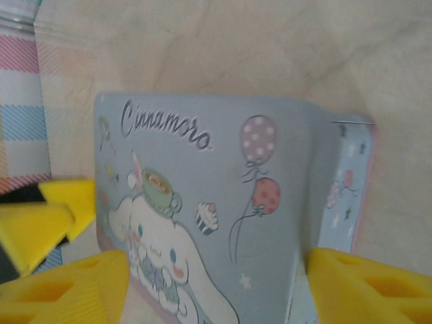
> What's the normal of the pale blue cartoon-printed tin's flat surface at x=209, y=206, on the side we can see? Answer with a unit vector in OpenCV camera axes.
[-0.69, 0.10, -0.71]
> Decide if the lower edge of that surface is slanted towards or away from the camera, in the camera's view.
Away from the camera.
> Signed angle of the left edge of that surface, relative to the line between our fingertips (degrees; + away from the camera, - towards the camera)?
44
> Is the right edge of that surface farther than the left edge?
No.
